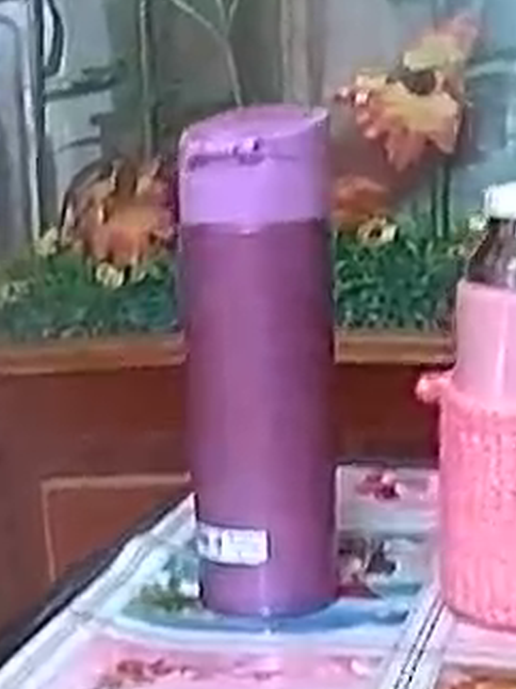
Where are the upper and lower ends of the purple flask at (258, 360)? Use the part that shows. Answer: (253, 106) and (266, 616)
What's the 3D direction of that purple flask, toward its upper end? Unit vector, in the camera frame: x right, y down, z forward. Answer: x=-0.03, y=-0.99, z=-0.16
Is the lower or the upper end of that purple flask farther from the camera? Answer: lower
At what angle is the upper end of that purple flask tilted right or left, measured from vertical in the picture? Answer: left by 1 deg
